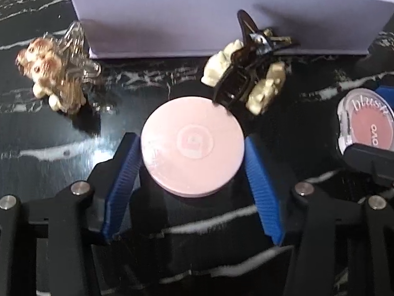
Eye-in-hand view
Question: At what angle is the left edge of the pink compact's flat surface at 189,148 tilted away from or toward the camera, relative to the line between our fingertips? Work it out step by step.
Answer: Normal (right, down, forward): [-0.03, -0.24, -0.97]
Line between the fingertips: [1.00, 0.00, 0.03]
Result: away by 3 deg

